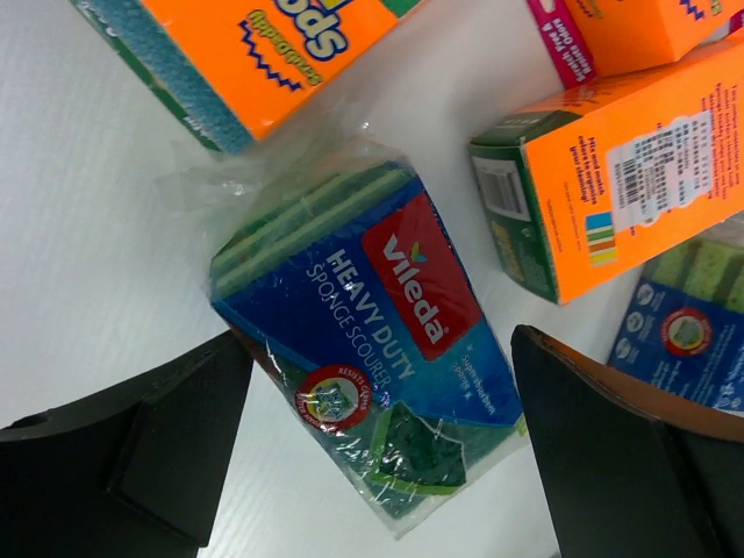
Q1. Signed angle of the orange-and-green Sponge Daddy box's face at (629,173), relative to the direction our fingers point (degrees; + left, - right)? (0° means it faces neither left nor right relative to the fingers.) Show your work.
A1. Normal (right, down, forward): x=0.26, y=0.31, z=-0.91
Fingers: x=0.02, y=-0.76, z=0.65
Result: -19

